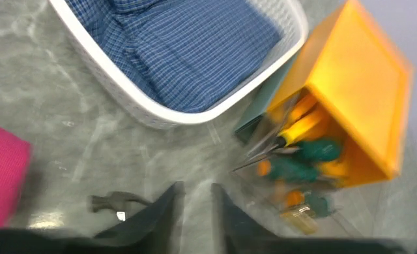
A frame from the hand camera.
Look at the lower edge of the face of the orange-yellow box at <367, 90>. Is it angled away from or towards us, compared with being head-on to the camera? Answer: Towards
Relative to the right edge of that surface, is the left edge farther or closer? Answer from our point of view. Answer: Closer
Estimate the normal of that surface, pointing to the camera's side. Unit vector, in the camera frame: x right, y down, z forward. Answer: x=0.49, y=-0.37, z=-0.79
